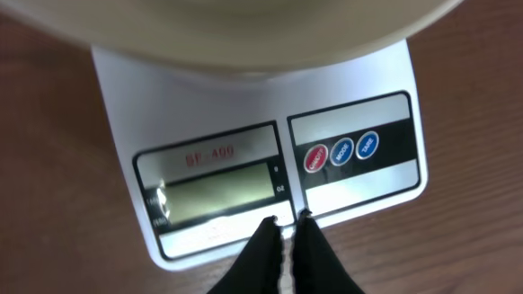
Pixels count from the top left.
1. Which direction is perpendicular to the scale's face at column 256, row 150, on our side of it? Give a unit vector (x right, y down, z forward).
[0.10, 0.15, -0.98]
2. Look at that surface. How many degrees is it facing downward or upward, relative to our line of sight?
Down by 9°.
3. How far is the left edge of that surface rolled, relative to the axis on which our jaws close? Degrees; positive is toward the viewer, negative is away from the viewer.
11
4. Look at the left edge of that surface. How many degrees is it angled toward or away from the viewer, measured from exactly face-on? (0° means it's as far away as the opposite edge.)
Toward by 5°.
